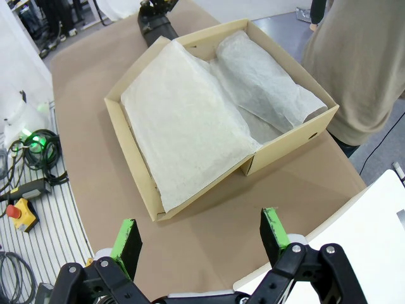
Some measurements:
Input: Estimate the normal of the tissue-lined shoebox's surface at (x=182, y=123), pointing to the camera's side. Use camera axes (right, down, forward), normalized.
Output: [-0.55, -0.08, -0.83]
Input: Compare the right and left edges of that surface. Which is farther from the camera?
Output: the left edge
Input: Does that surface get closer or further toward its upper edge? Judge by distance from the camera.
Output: further
